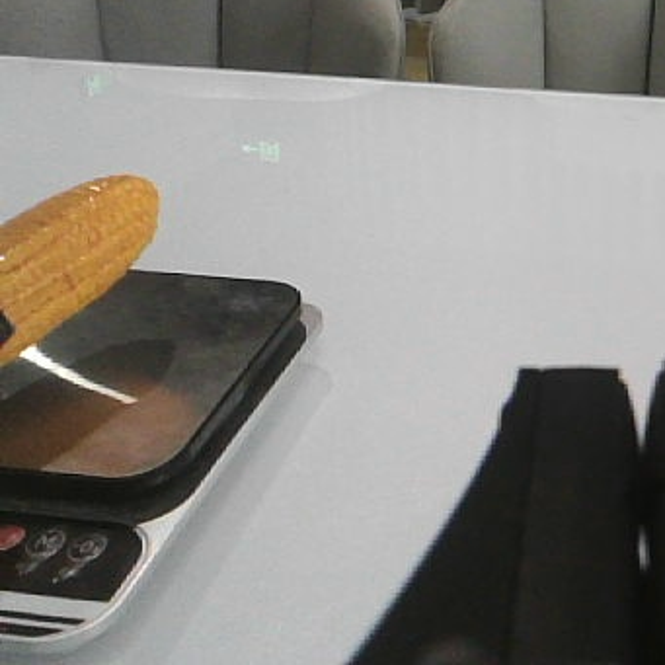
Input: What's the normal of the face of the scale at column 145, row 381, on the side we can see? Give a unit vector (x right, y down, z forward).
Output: [-0.10, -0.85, -0.52]
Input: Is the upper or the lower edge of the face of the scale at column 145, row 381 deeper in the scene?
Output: Upper.
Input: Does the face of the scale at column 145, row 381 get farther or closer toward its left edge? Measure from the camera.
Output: Farther.
